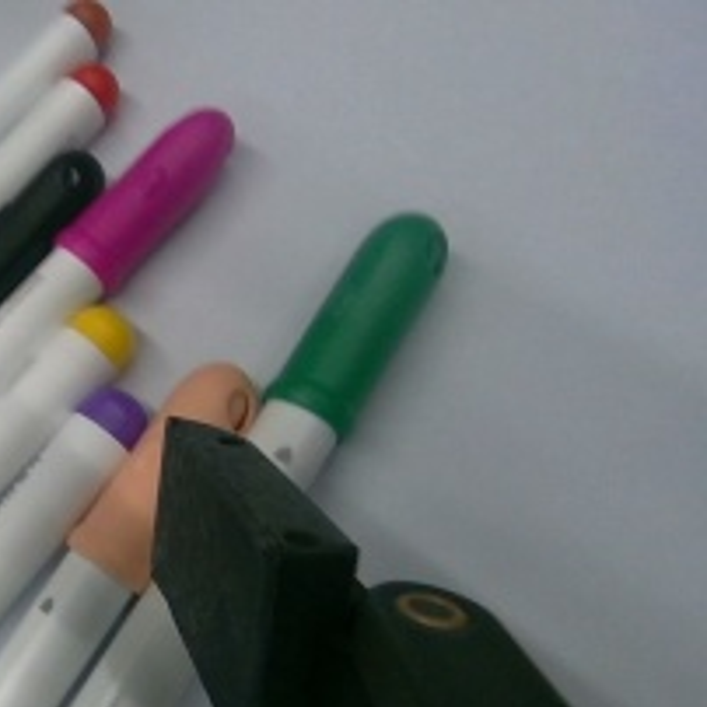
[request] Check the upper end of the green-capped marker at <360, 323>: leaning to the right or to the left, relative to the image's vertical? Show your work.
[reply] Ends: upper <426, 215>; lower <299, 422>
Result: to the right
